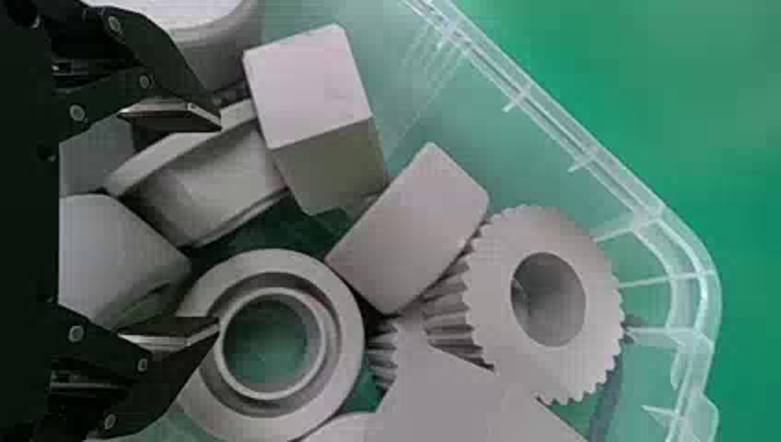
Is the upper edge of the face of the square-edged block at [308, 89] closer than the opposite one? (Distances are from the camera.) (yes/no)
No
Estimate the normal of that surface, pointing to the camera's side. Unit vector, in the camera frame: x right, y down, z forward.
x=-0.02, y=-0.18, z=-0.98
